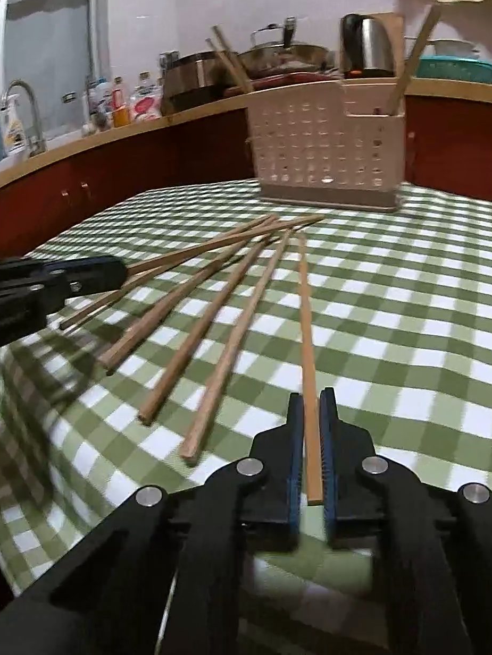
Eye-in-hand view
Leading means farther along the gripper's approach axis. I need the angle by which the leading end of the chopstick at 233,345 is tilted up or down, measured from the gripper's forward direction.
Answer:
up by 22°
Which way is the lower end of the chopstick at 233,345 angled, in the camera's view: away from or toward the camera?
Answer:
toward
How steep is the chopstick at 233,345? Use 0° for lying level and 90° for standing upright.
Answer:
1°
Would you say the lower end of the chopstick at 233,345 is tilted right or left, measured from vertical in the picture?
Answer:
left
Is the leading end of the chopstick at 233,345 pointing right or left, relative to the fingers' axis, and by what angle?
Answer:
right by 7°
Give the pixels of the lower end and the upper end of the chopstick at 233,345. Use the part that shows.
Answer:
184,461 and 288,231
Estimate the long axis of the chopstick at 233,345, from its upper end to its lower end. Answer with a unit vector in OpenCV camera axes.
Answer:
[-0.27, 0.60, -0.75]
